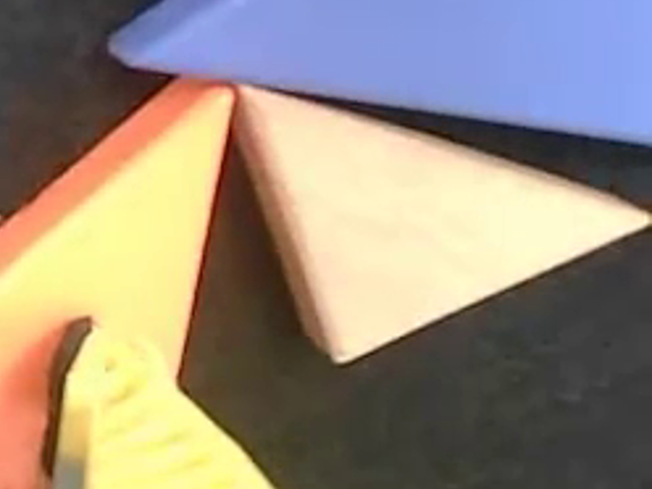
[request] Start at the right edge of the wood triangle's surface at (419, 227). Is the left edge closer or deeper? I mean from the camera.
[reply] closer
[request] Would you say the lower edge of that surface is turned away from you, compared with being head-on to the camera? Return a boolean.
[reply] true
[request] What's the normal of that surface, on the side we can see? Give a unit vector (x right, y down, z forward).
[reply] x=0.40, y=0.41, z=-0.82
